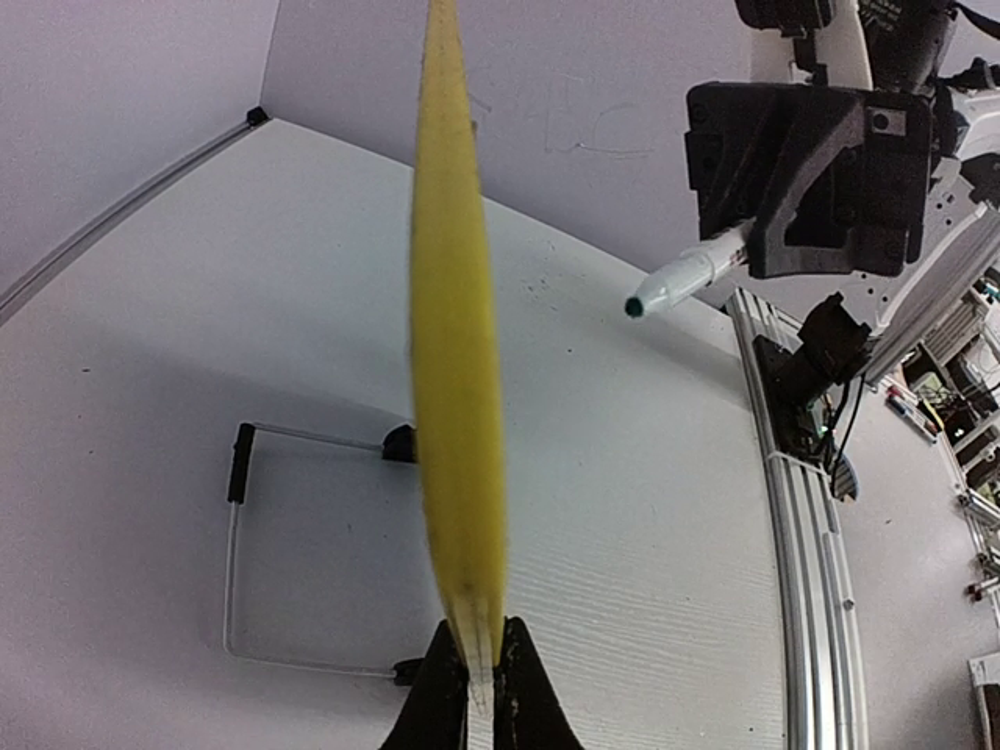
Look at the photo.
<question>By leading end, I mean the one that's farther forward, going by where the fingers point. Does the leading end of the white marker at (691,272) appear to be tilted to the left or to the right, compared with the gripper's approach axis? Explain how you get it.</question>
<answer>Ends: right (756,232); left (625,311)
Axis, left to right (right, down, forward): (0.73, -0.42, 0.54)
Fingers: (-0.02, -0.45, 0.90)
Result: to the right</answer>
